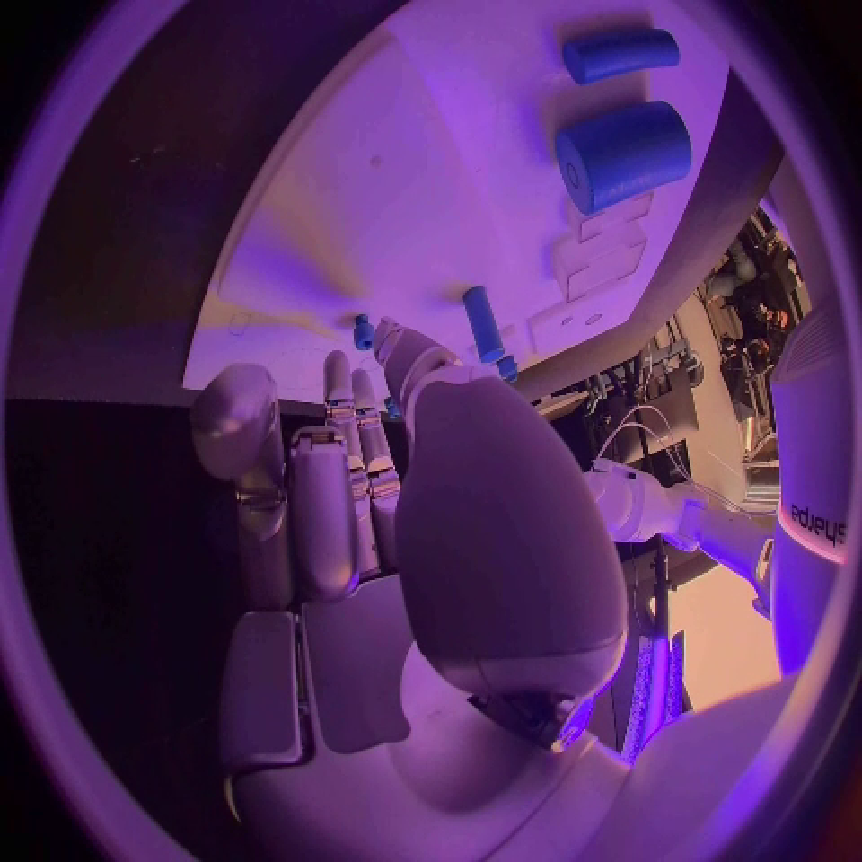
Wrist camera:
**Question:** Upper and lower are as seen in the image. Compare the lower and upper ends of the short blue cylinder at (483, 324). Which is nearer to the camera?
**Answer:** Lower

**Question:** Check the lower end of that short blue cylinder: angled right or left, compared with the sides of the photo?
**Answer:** Right

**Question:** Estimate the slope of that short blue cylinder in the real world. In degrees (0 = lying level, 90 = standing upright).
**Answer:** 87°

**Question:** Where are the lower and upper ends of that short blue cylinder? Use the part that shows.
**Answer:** (494, 361) and (471, 287)

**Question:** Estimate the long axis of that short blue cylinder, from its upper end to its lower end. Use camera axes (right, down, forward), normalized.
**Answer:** (0.23, 0.95, -0.23)

